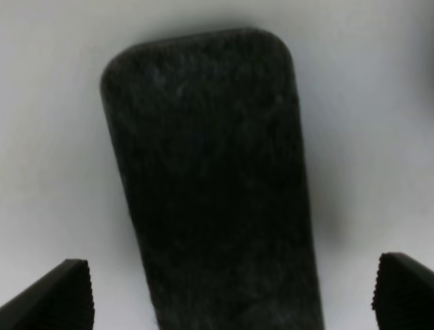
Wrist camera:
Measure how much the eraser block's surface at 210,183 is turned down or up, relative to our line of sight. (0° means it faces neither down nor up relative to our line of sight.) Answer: down by 19 deg
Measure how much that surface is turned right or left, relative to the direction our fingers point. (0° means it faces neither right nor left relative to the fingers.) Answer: right by 2 deg
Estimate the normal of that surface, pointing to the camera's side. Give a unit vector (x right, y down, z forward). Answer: x=0.03, y=0.27, z=-0.96
